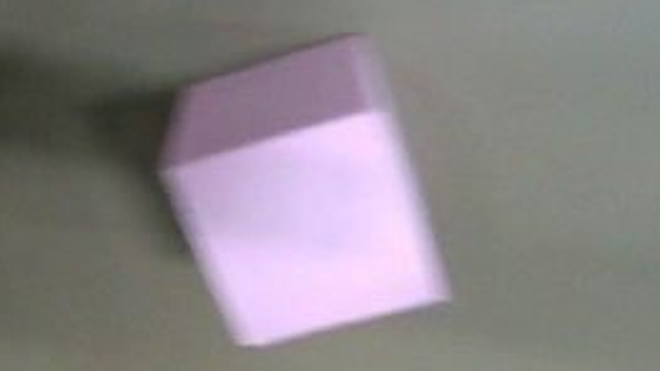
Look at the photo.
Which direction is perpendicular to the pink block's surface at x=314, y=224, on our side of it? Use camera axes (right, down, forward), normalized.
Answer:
x=0.01, y=0.47, z=-0.88
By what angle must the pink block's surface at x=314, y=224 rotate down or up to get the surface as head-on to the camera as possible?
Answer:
turn it up by 30°
